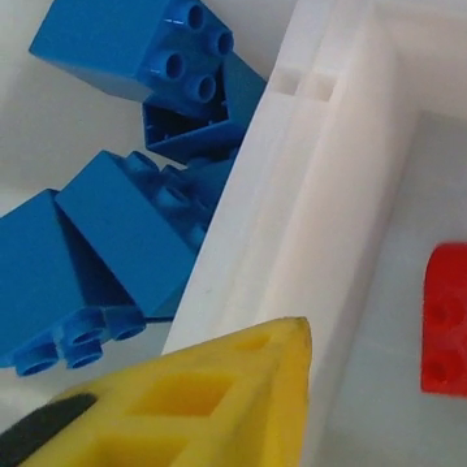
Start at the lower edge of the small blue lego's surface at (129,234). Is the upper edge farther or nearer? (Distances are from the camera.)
Farther
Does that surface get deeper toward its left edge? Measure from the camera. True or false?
True
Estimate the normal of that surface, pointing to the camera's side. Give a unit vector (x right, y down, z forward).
x=-0.47, y=-0.15, z=-0.87
